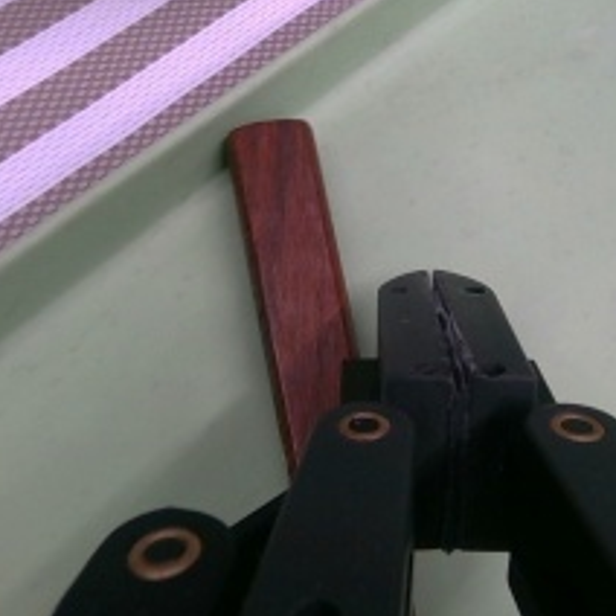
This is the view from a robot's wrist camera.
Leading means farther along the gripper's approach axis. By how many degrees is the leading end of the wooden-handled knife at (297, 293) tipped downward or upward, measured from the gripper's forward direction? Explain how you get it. Ends: upper (277, 120); lower (317, 467)
Axis, lower to upper (right, down, forward): (-0.12, -0.95, 0.30)
Fingers: (0.10, -0.34, 0.94)
Result: Upward by 54 degrees
